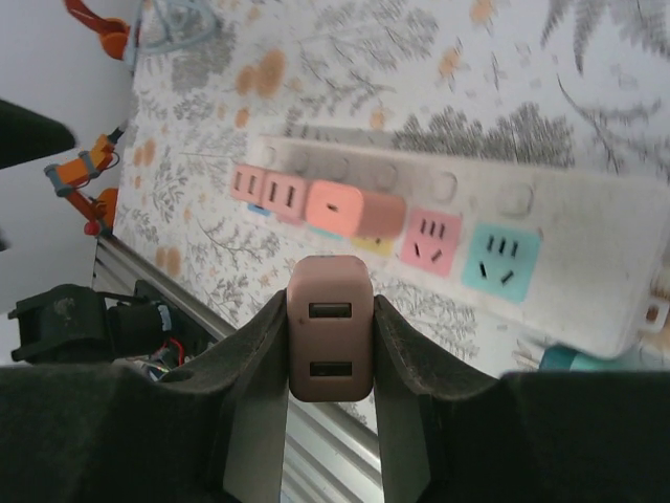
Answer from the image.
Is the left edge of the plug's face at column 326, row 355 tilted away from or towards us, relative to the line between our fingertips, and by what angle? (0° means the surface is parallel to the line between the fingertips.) 3 degrees towards.
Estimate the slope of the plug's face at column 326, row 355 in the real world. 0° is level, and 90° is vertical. 48 degrees.
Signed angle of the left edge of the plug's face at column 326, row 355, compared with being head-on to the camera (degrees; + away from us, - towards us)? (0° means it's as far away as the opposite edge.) -2
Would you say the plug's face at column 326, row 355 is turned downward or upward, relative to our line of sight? Down.
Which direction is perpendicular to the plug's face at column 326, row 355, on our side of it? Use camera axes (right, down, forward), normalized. [0.05, 0.15, -0.99]
